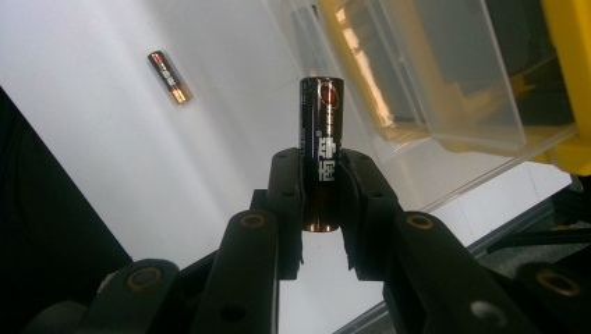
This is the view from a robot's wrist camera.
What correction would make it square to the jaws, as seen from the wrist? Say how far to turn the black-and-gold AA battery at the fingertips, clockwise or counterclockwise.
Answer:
turn it 1° clockwise
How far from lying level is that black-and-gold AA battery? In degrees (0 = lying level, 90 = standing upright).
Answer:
3°
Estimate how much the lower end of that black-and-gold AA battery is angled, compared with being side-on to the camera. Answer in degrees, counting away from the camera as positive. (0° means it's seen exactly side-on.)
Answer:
5
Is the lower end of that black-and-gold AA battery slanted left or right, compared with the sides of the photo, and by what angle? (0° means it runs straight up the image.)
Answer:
0°
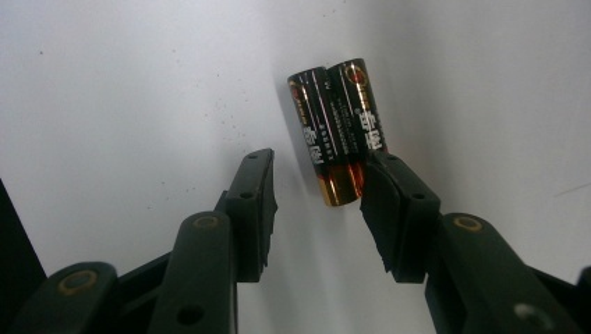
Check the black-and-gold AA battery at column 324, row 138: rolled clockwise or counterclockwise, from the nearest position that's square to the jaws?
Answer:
counterclockwise
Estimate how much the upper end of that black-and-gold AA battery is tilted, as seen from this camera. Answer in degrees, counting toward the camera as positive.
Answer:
6
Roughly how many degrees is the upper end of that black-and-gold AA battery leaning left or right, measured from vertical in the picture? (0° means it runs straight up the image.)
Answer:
16° left
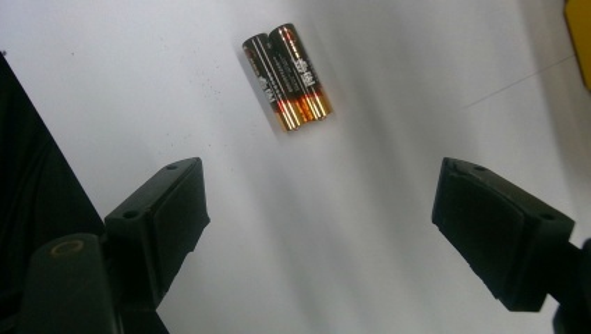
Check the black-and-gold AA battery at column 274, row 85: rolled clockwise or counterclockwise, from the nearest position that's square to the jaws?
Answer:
counterclockwise
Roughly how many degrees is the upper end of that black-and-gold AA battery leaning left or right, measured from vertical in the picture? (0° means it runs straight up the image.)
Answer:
27° left
